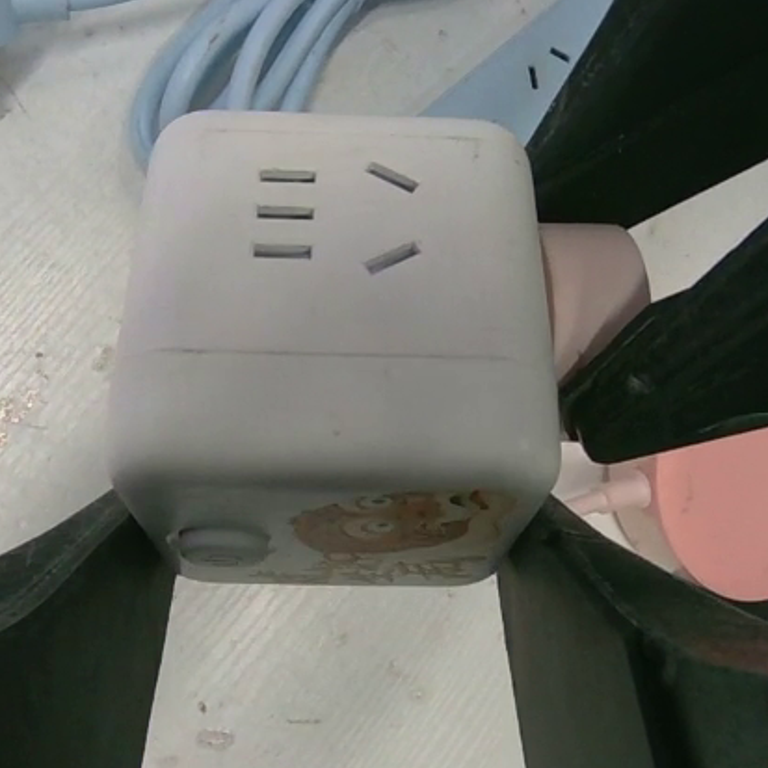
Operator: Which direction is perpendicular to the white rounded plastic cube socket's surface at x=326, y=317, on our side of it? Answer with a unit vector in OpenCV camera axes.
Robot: [0.07, -0.33, -0.94]
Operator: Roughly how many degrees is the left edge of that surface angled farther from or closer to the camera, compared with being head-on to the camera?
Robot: 0 deg
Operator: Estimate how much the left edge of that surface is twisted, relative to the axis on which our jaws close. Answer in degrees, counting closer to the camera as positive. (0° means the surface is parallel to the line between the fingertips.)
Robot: 3
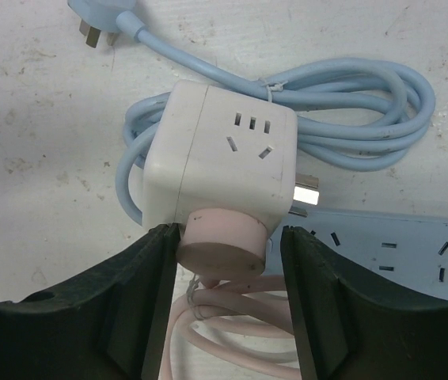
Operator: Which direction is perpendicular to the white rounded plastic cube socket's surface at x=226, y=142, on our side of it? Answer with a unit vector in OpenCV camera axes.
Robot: [0.17, -0.52, -0.84]
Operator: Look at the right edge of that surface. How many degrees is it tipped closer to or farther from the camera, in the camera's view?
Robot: 13 deg farther from the camera
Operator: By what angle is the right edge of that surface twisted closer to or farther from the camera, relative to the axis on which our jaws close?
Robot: 11 deg farther from the camera
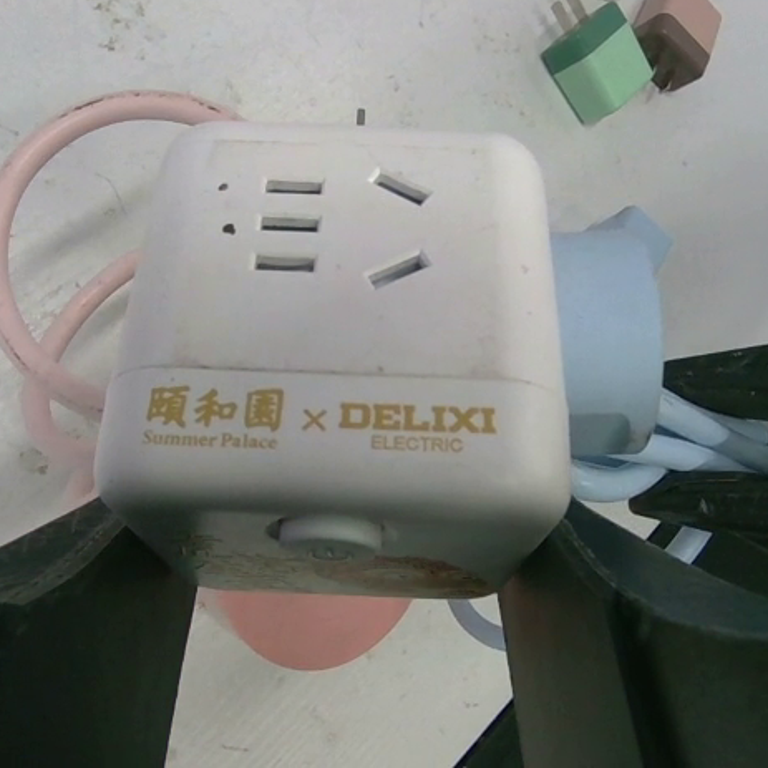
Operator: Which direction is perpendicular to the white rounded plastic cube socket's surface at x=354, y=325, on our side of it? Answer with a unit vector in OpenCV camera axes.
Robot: [0.03, -0.46, -0.89]
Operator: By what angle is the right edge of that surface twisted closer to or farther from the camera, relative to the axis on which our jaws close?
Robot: 1 deg farther from the camera
